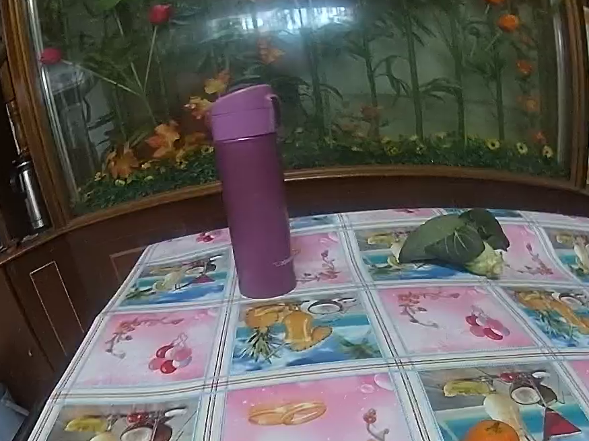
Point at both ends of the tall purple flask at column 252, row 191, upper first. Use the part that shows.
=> column 237, row 87 and column 267, row 298
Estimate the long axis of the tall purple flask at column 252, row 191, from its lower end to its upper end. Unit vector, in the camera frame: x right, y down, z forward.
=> (-0.09, -0.96, -0.28)
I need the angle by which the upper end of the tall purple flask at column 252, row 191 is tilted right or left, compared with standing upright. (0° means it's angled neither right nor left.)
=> Right by 1°.
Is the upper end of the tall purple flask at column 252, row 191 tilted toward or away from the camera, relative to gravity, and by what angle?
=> Toward by 1°.
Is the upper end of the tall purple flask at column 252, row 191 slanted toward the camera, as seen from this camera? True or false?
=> True.
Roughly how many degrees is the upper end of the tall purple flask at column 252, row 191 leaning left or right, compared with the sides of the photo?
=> Left by 8°.
